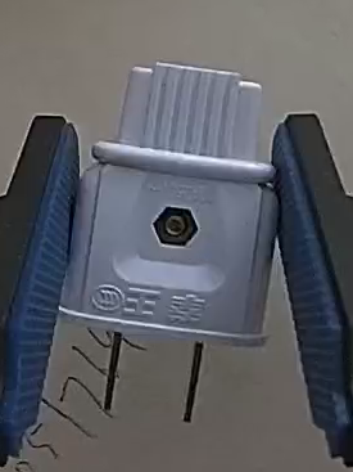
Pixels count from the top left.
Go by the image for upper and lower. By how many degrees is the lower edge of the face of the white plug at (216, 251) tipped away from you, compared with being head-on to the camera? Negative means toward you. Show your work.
Normal (right, down, forward): [-0.02, -0.01, -1.00]
Result: 0
